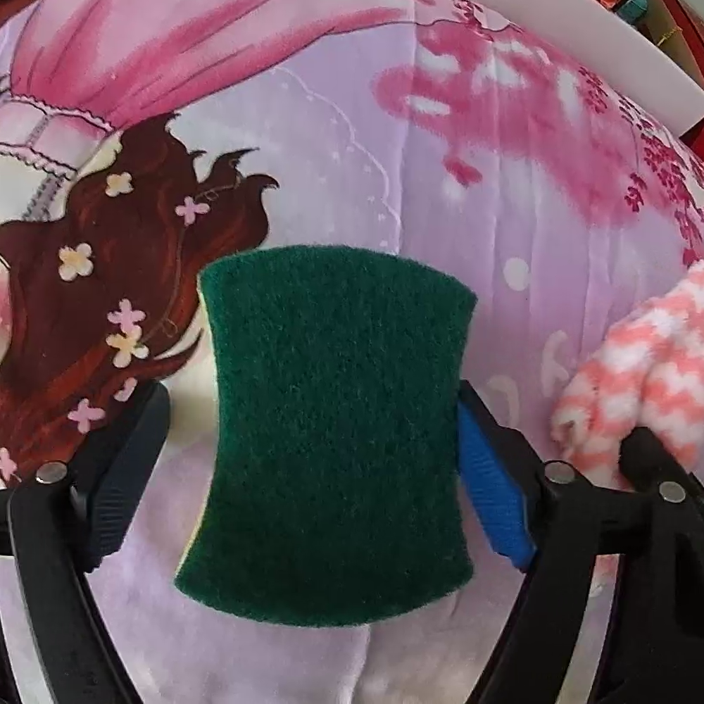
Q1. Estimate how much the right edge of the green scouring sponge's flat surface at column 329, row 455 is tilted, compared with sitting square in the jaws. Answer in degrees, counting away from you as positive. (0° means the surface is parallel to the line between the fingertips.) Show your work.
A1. Normal (right, down, forward): (0.26, -0.16, -0.95)
Line between the fingertips: (0.99, -0.01, 0.13)
Result: 8

